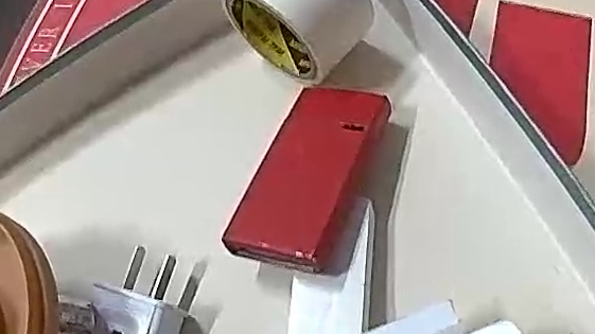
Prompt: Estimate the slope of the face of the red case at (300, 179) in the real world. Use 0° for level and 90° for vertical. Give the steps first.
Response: Normal (right, down, forward): (-0.29, -0.59, -0.75)
Up: (-0.24, -0.43, -0.87)
Result: 12°

